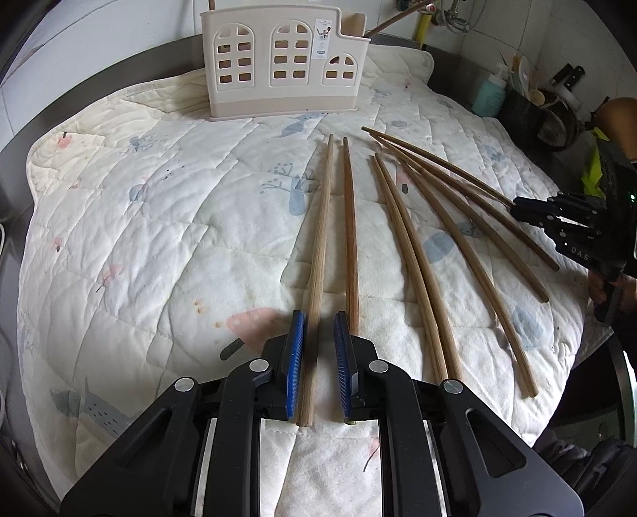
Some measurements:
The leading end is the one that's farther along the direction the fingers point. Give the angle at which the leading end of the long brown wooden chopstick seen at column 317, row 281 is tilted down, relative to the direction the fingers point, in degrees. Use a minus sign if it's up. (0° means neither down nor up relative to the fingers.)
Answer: -41
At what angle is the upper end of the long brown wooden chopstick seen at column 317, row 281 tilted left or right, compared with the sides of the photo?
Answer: Right by 6°
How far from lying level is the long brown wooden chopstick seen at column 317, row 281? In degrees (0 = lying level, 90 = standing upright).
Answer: 0°
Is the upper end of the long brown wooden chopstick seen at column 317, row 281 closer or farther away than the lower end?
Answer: Farther away
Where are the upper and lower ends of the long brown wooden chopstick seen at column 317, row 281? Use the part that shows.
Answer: column 331, row 134 and column 303, row 426
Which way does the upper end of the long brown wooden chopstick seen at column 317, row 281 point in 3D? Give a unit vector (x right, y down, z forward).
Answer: [0.08, -0.83, 0.54]
